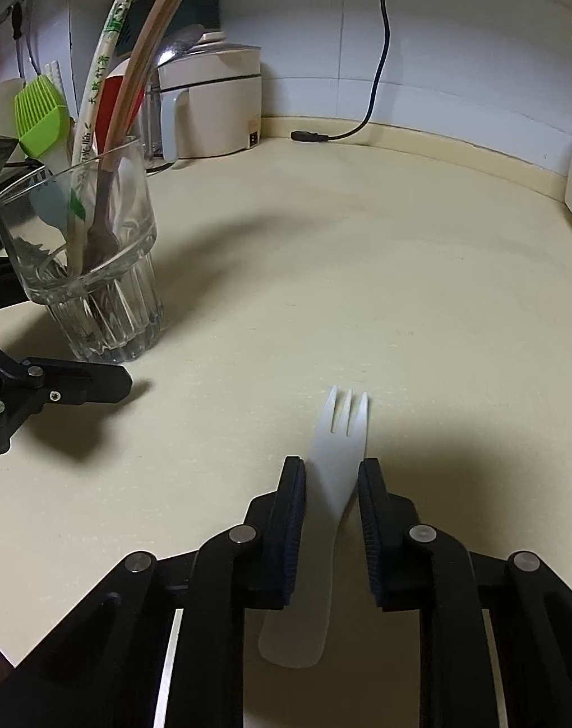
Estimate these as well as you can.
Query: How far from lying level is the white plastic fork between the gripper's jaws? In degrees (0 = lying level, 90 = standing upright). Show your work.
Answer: Ends: upper [346, 388]; lower [295, 669]
Axis, lower to upper (right, down, forward): x=0.23, y=-0.74, z=0.63
Up: x=-0.06, y=-0.67, z=-0.74
Result: 1°.
